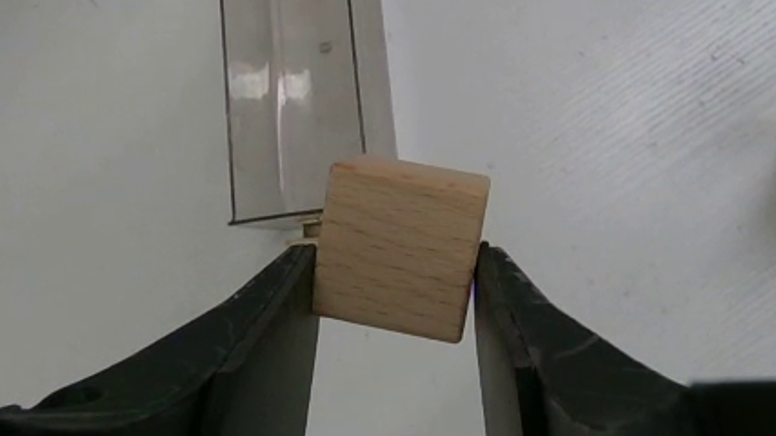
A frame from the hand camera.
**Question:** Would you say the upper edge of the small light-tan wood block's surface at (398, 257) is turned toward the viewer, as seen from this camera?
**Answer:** yes

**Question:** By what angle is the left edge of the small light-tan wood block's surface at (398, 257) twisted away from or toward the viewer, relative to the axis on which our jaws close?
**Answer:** away by 8 degrees

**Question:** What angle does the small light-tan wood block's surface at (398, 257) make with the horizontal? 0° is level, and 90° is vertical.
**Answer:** 16 degrees

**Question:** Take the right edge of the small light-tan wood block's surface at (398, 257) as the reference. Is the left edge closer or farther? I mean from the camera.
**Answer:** farther

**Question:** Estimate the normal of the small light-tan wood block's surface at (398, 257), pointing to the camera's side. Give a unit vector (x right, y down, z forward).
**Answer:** x=-0.19, y=0.18, z=-0.96

